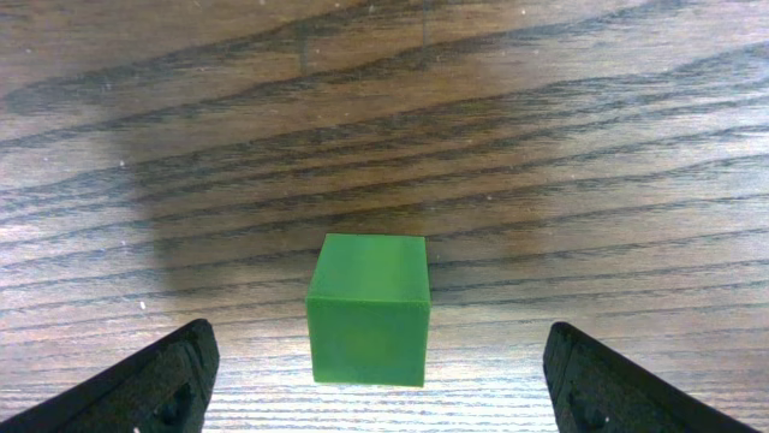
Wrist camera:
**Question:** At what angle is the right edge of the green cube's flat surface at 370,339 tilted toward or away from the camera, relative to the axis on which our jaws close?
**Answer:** 1° toward the camera

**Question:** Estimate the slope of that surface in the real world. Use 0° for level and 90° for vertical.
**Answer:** 3°

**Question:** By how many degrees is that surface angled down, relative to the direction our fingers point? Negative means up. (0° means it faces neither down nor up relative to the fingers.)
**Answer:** -3

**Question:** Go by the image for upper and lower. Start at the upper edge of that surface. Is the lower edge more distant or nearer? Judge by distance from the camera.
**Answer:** more distant

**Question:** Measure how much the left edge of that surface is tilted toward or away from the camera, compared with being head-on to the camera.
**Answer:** 4° away from the camera

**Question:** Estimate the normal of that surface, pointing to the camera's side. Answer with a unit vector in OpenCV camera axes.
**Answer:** x=-0.03, y=0.41, z=-0.91

